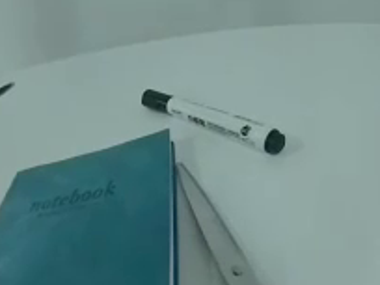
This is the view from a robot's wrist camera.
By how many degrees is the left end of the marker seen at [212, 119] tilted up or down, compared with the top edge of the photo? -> Up by 19°.
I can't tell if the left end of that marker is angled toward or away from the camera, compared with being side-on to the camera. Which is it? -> Away.
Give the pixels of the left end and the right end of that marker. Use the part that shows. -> [142, 96] and [284, 144]
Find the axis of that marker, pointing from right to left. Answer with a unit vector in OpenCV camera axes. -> x=-0.66, y=-0.30, z=0.68
